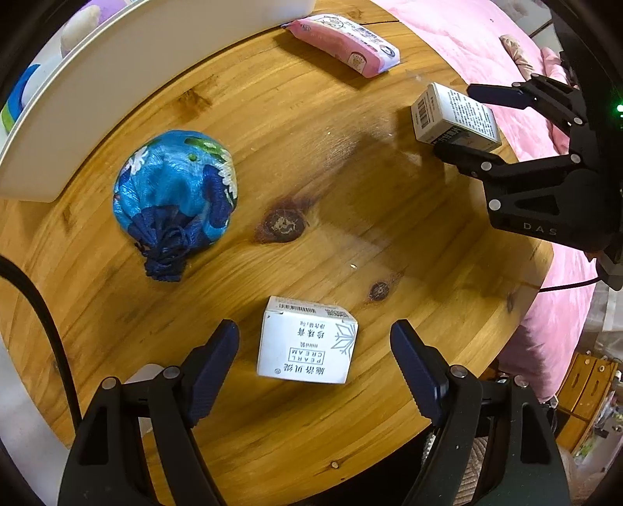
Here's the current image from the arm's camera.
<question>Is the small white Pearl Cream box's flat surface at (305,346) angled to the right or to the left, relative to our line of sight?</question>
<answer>right</answer>
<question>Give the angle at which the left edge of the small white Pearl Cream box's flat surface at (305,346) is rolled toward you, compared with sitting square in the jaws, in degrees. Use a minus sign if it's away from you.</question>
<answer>9</answer>
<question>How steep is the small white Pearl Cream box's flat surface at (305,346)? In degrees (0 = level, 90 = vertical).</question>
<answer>3 degrees</answer>
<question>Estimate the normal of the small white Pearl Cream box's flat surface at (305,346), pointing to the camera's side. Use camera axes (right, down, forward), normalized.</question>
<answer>x=0.16, y=0.00, z=-0.99</answer>
